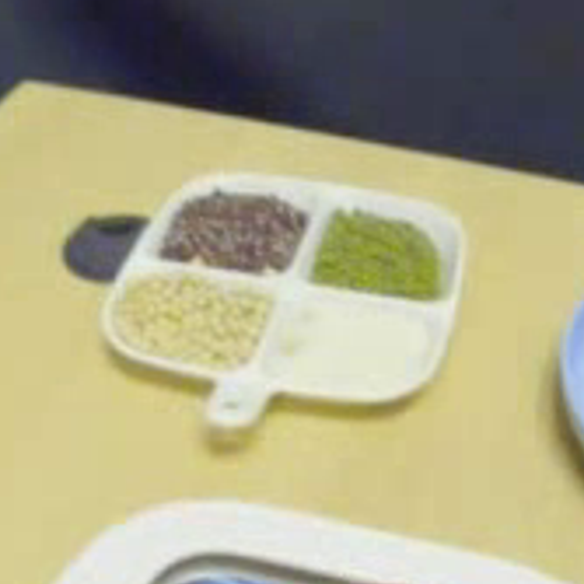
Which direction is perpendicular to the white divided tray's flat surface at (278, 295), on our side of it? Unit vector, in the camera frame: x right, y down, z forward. [0.04, -0.74, -0.67]
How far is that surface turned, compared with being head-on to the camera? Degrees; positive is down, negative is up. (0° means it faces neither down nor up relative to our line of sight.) -48
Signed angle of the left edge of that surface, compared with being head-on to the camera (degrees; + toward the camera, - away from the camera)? 3
